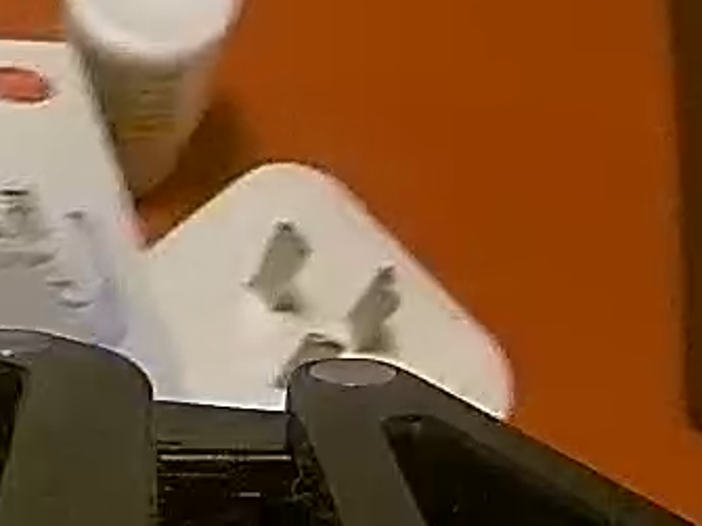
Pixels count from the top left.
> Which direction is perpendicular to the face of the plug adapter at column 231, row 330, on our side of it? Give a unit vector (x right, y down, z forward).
[0.24, -0.50, -0.83]
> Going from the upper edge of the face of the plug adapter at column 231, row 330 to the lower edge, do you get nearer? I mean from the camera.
Yep
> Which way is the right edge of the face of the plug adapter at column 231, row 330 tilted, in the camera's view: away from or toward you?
Away
